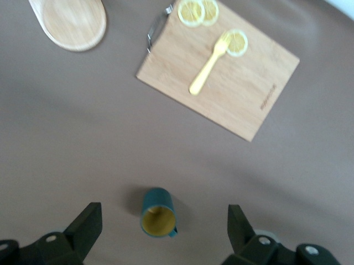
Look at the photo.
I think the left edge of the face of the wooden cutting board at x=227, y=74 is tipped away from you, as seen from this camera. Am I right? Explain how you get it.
Normal (right, down, forward): x=0.13, y=0.20, z=-0.97
Result: No

